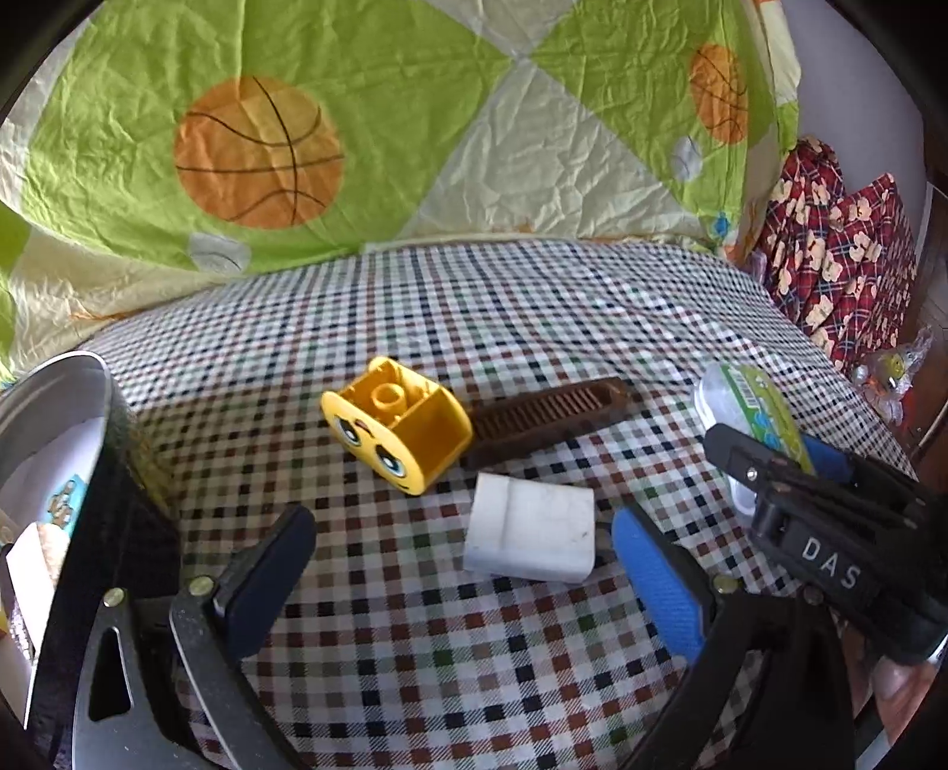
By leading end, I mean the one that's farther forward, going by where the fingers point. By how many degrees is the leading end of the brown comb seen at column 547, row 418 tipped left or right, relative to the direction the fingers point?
right by 70°
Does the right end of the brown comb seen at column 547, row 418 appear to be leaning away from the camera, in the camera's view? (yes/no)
yes
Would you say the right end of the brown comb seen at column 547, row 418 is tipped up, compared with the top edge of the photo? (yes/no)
yes
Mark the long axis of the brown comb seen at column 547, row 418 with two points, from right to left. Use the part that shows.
column 639, row 390 and column 453, row 445
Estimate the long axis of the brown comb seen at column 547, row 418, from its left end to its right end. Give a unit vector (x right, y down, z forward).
x=0.92, y=-0.21, z=0.34
